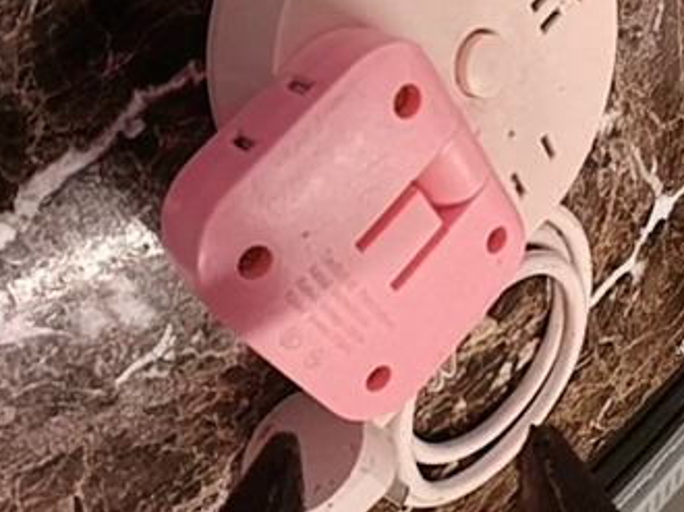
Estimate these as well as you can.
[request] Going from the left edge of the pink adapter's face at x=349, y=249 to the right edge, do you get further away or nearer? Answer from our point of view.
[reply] Further away
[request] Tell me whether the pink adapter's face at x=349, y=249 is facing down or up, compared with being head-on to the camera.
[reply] Down
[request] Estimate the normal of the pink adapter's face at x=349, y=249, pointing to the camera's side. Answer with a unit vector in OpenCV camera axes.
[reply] [0.55, 0.38, -0.74]
